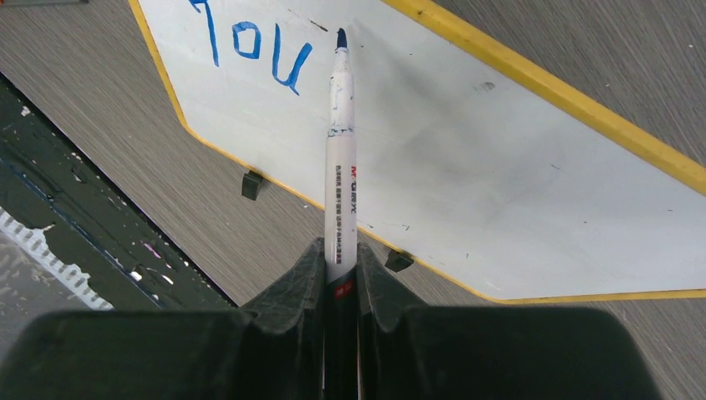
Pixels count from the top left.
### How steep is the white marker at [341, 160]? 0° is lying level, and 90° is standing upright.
21°

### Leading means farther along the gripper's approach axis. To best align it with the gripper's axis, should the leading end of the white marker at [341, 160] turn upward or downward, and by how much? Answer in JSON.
{"turn": "down", "degrees": 38}

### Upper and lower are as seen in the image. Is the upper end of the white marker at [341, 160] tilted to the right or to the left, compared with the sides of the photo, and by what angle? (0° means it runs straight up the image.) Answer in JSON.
{"direction": "none", "degrees": 0}

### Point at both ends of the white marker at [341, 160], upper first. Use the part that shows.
[342, 29] and [340, 282]

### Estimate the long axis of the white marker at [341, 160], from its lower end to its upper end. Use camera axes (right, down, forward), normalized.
x=0.00, y=-1.00, z=0.05

